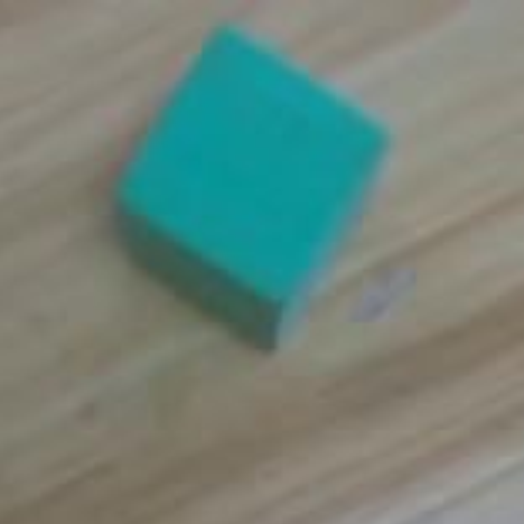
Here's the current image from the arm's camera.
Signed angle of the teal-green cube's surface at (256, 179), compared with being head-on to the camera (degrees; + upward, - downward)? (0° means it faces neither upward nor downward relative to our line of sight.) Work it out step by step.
Normal (right, down, forward): (0.01, -0.30, -0.95)
Result: 20
